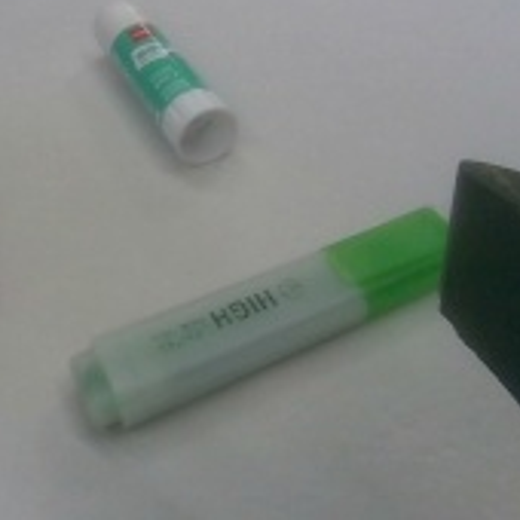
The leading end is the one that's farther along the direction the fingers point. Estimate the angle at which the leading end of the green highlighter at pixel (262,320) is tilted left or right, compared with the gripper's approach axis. Right by 68 degrees
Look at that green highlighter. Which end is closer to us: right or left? Left
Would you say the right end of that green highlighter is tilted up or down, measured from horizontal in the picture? Up
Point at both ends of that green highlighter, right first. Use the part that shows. (452,235) and (76,403)
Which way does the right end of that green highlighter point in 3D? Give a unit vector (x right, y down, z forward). x=0.85, y=-0.36, z=0.38
